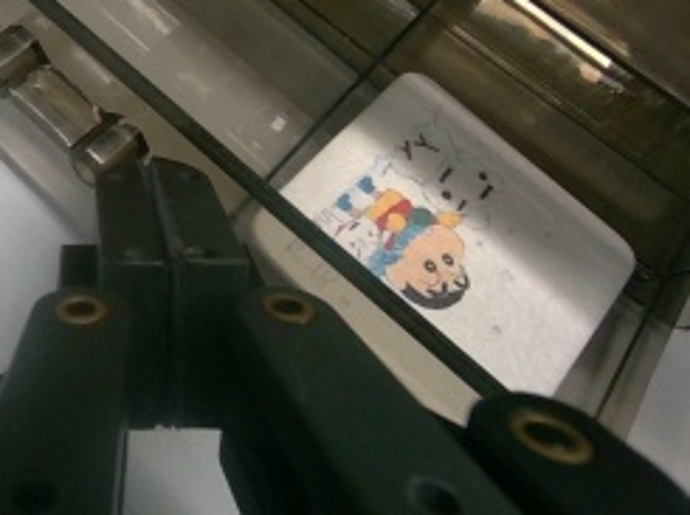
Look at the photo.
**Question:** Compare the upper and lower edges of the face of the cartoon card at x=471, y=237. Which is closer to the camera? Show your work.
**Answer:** Normal (right, down, forward): [0.47, -0.30, -0.83]
Result: Lower.

